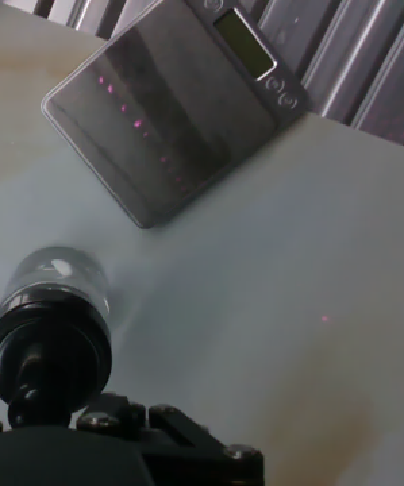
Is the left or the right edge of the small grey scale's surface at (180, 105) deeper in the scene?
right
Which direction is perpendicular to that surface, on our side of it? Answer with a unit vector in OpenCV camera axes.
[0.18, 0.21, -0.96]
